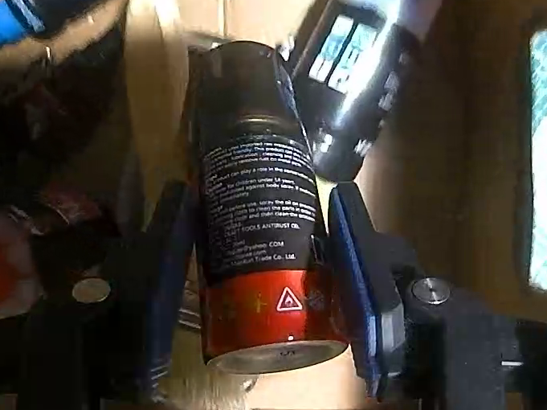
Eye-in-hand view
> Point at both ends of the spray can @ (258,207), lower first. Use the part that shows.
(273,372) and (243,40)
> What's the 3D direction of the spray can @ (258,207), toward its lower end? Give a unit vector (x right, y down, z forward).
[0.10, 0.86, -0.50]
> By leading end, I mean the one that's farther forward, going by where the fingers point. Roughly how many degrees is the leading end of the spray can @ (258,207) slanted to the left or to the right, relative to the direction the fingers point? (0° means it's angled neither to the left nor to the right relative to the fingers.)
Left by 5°
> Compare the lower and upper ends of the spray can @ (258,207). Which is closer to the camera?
Lower
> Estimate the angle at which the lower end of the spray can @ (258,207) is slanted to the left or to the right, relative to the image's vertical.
Right by 5°
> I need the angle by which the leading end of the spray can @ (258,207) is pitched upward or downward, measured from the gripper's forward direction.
Up by 30°
